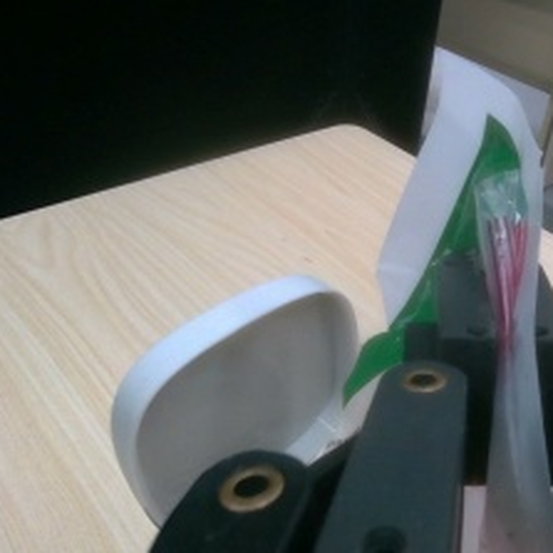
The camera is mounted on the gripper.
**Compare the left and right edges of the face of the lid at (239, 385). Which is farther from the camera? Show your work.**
Normal (right, down, forward): [0.64, 0.51, -0.57]
Result: the right edge

